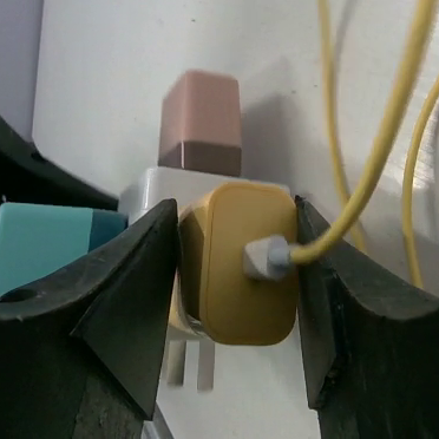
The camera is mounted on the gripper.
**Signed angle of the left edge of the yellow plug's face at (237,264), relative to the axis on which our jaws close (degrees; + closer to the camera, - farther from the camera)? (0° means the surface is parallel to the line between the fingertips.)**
18

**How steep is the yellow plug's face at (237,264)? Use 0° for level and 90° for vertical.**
73°

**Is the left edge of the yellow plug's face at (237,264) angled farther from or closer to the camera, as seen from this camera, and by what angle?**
16° closer

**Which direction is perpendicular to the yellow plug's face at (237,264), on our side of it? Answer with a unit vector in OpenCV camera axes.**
(0.24, -0.05, -0.97)

